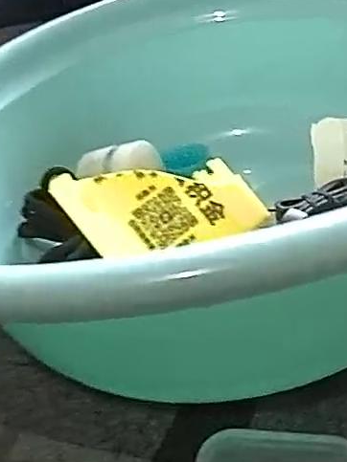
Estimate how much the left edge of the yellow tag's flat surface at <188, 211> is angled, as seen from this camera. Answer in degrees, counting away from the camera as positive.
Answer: -15
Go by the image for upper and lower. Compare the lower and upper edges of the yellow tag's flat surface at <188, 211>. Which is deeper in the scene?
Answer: the upper edge
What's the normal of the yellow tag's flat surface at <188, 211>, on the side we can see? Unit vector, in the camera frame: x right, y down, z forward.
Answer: [0.21, -0.29, -0.93]
